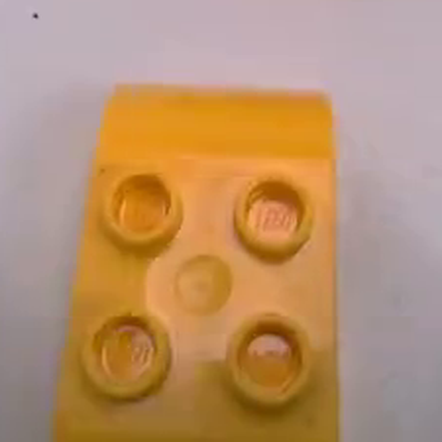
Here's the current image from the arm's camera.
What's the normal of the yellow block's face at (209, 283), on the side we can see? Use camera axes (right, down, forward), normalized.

x=-0.07, y=-0.24, z=-0.97

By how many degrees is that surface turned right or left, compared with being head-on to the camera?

left by 5°

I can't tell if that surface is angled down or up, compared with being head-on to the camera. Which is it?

up

